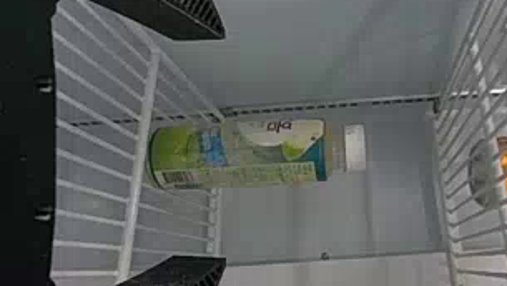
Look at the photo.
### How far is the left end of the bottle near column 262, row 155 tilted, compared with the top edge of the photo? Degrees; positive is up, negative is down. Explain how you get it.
Ends: left column 146, row 160; right column 364, row 150
Result: -3

